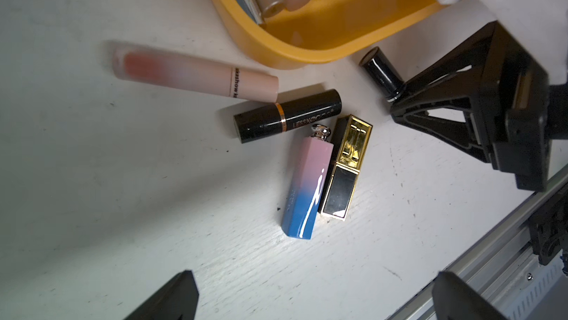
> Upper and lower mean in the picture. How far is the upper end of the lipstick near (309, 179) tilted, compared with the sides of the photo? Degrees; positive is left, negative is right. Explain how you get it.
Ends: upper (322, 125); lower (295, 238)
Result: -13
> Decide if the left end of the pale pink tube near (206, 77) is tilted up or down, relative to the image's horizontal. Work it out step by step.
Ends: left (113, 58); right (278, 91)
Result: Up
